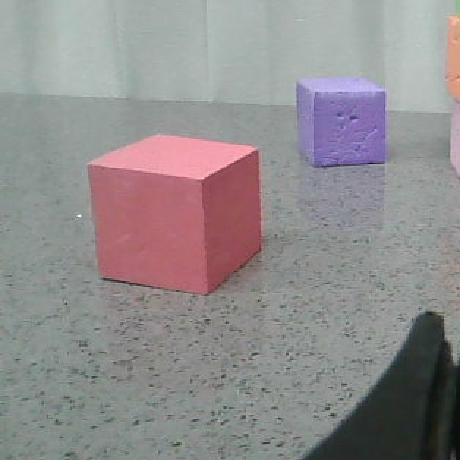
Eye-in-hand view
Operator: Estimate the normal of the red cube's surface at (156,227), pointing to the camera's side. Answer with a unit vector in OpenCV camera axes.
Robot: (-0.46, 0.35, -0.82)
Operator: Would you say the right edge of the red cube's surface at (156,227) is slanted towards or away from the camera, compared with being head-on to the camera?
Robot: Towards.
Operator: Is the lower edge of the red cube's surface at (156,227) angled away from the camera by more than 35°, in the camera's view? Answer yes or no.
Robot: No.
